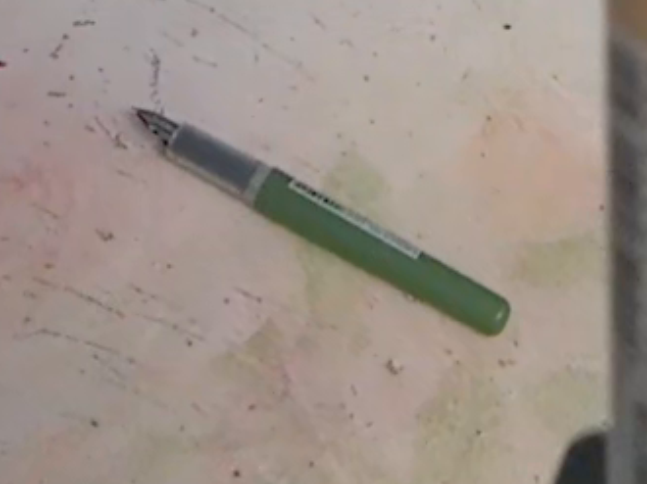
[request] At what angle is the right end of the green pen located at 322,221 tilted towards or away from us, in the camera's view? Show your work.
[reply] Ends: right 506,323; left 133,116
Axis, left to right (right, down, forward): [0.86, 0.47, -0.19]
Result: 12 degrees towards
